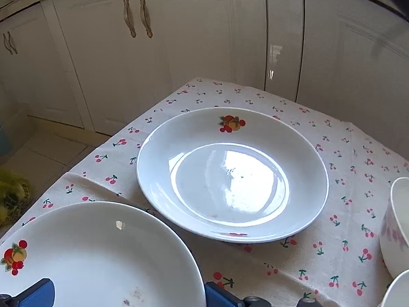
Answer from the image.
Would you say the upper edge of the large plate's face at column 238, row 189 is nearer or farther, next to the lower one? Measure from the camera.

farther

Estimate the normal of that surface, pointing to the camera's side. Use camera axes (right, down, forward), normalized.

[0.00, -0.78, -0.63]

